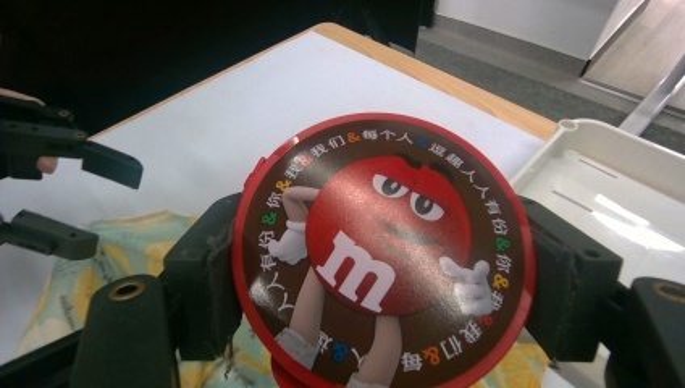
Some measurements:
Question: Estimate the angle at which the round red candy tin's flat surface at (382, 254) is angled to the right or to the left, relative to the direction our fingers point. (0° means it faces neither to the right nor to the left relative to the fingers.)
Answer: 1° to the left

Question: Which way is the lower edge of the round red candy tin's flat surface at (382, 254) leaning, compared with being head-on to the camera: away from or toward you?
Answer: toward me

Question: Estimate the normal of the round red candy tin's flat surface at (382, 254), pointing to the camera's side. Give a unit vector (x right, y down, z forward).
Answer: x=0.00, y=-0.39, z=-0.92

